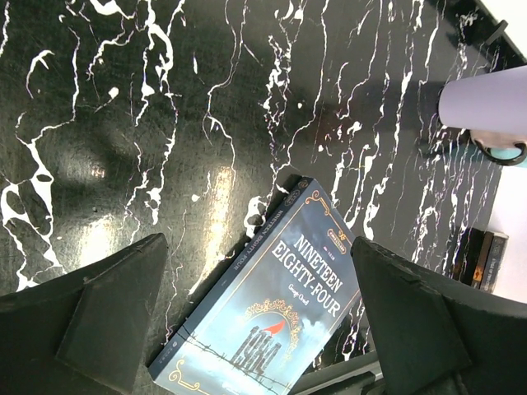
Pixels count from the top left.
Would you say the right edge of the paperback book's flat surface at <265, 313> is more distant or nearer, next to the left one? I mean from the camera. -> more distant
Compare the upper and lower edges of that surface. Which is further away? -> the lower edge
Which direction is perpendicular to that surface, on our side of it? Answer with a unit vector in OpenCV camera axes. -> (0.56, 0.16, -0.81)
